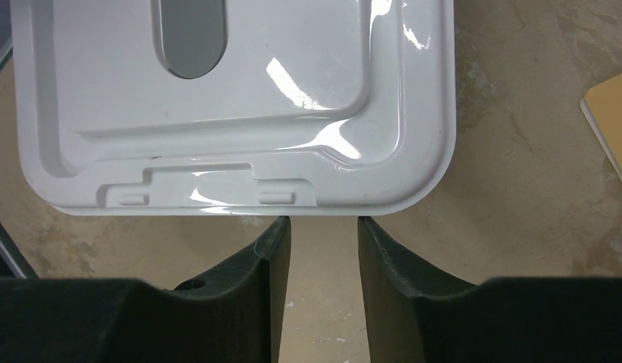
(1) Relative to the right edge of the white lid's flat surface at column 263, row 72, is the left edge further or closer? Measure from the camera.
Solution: further
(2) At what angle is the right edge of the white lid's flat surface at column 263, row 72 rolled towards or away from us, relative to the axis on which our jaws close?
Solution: 13 degrees towards
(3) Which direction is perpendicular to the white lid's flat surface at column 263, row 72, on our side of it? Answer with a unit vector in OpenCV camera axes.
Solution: x=-0.28, y=0.07, z=-0.96
